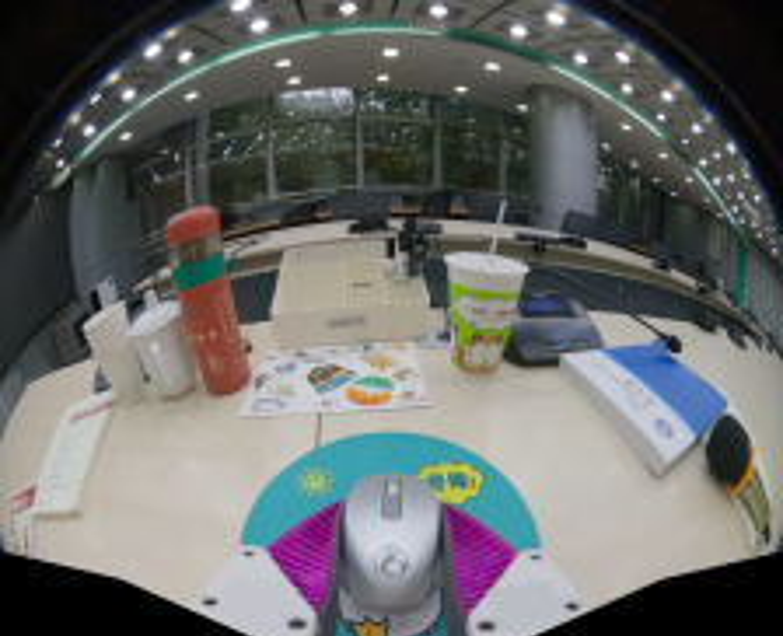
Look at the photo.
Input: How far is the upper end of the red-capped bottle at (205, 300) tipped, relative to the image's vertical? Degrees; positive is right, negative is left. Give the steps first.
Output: Ends: upper (191, 209); lower (231, 392)
Result: -13
